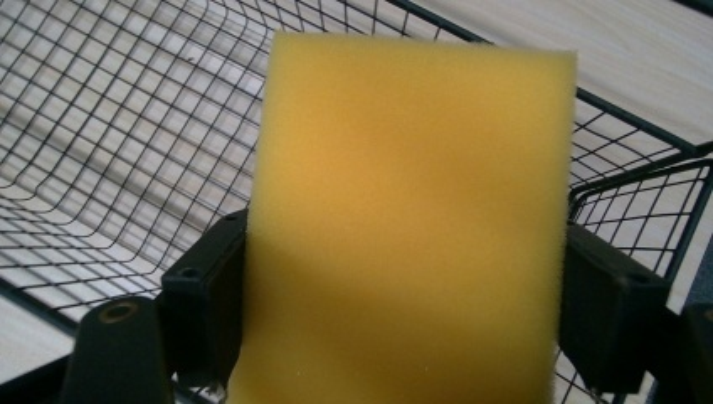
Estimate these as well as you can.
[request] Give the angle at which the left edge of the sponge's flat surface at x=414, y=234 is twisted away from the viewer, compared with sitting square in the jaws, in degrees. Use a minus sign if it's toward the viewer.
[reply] 4
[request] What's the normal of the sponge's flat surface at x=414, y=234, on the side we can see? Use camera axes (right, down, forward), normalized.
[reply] x=-0.06, y=0.00, z=-1.00
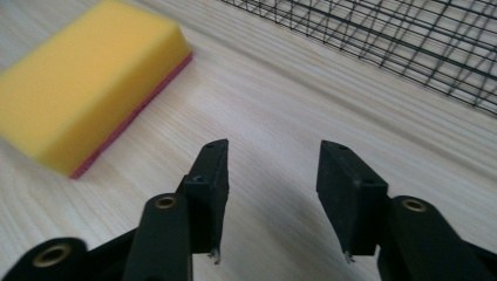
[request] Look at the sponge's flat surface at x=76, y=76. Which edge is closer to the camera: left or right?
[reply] Right
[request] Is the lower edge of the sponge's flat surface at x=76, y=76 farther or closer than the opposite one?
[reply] Closer
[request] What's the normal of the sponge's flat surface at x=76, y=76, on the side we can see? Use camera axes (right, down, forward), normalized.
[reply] x=-0.08, y=-0.46, z=-0.88
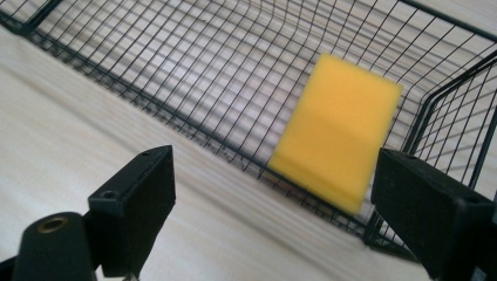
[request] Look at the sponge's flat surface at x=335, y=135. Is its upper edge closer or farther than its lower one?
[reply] Farther
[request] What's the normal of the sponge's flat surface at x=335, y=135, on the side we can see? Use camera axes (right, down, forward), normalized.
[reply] x=-0.03, y=-0.26, z=-0.96
